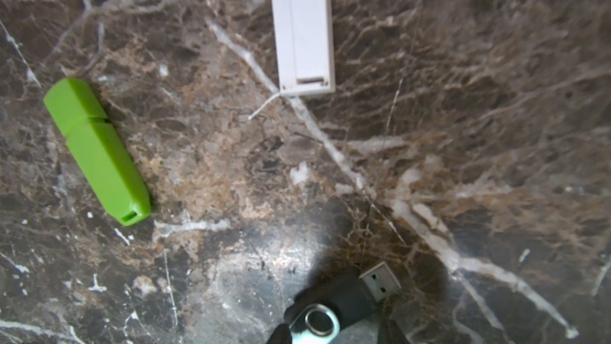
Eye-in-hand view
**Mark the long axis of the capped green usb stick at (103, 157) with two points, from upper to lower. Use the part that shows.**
(58, 78) and (138, 222)

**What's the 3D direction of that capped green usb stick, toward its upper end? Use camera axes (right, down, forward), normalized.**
(-0.42, -0.91, 0.00)

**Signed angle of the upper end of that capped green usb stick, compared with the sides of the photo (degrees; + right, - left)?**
-29

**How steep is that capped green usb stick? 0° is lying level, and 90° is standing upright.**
0°

